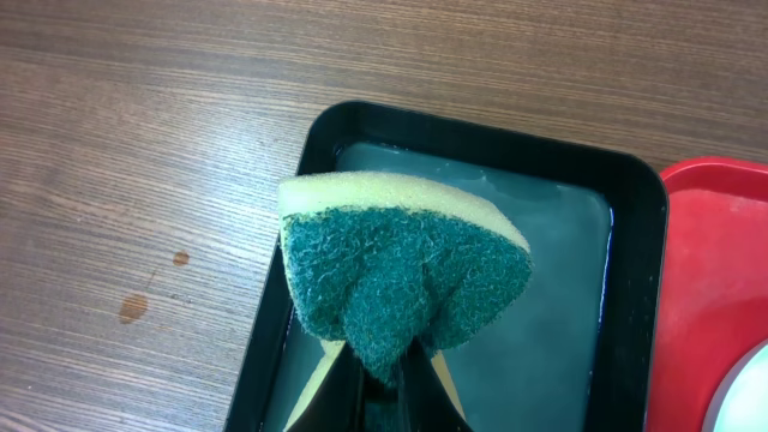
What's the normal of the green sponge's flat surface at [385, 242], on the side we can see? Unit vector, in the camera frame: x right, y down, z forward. [0.11, 0.44, -0.89]
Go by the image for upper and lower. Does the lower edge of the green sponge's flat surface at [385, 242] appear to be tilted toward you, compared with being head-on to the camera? no
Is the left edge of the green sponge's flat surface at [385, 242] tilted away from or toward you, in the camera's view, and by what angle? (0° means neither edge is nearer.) 8° toward me
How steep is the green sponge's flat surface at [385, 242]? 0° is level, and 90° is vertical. 40°
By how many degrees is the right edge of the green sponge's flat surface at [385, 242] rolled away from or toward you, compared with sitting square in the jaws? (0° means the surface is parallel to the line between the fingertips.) 7° away from me
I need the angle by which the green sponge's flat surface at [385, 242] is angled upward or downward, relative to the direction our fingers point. 0°
